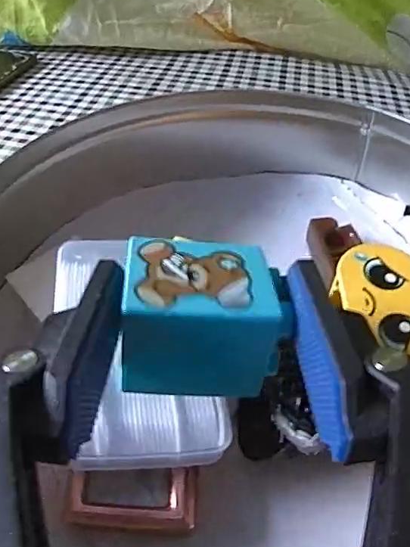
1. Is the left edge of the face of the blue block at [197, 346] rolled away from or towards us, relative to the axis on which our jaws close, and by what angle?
1° towards us
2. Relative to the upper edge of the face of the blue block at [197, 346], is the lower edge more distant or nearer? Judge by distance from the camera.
More distant
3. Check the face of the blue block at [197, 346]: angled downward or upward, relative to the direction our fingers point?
Downward
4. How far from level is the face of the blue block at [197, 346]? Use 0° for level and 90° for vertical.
81°
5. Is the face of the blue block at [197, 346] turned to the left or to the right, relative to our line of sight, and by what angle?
1° to the right
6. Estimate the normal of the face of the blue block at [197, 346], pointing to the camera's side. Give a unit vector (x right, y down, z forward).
x=0.03, y=0.62, z=-0.78
